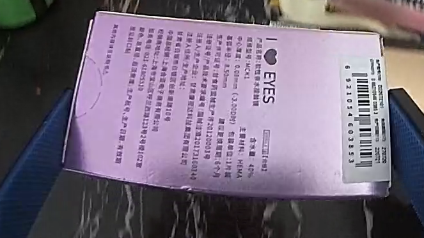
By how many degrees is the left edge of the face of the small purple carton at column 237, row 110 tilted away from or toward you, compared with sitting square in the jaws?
1° away from me

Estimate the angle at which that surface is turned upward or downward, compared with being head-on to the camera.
12° upward

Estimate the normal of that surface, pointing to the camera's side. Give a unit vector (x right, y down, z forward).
(-0.03, -0.18, -0.98)

